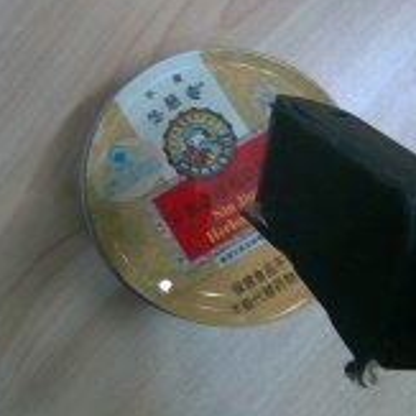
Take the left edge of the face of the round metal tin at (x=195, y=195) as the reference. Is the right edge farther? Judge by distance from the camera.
Yep.

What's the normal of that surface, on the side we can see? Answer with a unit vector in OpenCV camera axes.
(0.24, 0.01, -0.97)

